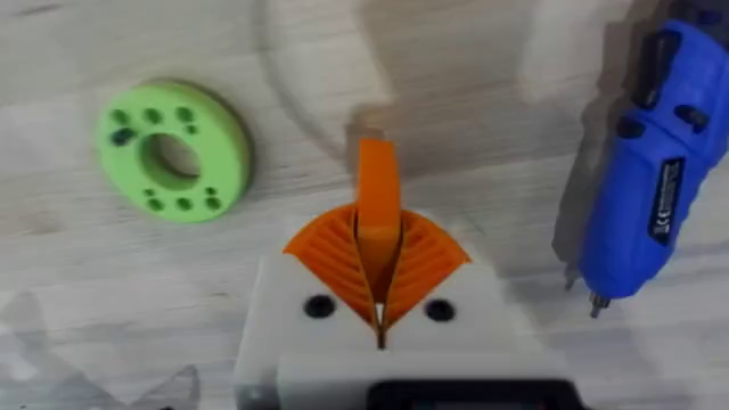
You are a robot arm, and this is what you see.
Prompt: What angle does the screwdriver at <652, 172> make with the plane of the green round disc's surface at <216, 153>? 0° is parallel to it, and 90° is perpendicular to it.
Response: 4 degrees.

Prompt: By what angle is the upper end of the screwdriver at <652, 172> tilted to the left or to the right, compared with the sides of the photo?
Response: 19 degrees right.

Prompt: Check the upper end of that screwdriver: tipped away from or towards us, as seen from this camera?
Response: Towards.

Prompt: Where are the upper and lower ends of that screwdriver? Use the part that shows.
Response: <710, 0> and <603, 320>

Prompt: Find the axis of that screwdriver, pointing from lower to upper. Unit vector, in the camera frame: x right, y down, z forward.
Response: (0.01, -0.89, -0.45)

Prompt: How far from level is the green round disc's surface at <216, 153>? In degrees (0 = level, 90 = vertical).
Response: 1 degree.

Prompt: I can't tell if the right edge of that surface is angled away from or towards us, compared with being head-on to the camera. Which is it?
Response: Towards.

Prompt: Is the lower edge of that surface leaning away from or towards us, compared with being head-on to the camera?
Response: Away.

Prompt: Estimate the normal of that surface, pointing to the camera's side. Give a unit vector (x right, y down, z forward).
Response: (-0.08, 0.52, -0.85)

